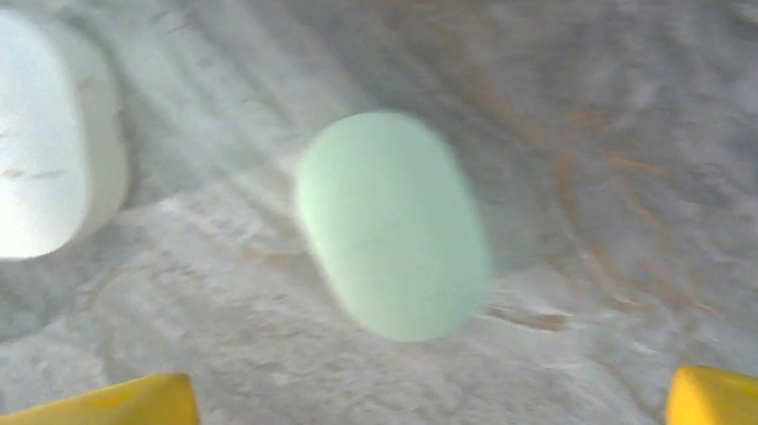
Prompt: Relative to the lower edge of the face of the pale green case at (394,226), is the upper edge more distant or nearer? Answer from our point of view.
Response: Nearer

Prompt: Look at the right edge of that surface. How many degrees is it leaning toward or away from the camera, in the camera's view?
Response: Toward by 3°

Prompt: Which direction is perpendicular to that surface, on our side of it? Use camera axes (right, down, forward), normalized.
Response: [-0.09, 0.24, -0.97]

